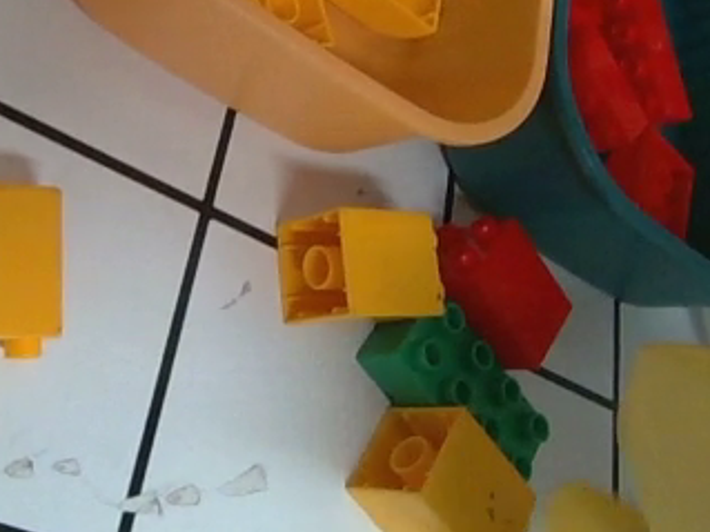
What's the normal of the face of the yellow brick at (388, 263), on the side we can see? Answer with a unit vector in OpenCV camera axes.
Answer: x=0.66, y=-0.14, z=-0.74
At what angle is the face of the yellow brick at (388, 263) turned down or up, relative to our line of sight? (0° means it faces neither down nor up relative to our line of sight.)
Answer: 12 deg up
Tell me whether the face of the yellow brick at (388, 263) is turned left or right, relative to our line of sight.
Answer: Right
